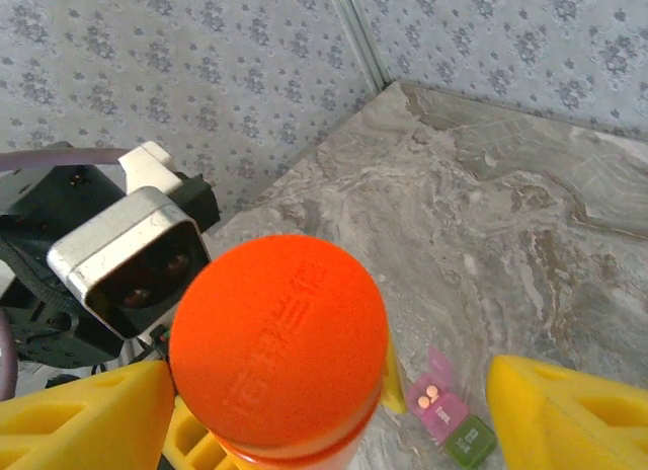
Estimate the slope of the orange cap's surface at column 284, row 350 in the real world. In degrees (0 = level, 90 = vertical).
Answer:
28°.
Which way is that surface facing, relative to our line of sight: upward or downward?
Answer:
Up.
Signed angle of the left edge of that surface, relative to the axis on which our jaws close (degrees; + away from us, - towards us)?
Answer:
-2
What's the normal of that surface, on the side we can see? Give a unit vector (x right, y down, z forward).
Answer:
x=0.02, y=-0.57, z=-0.82
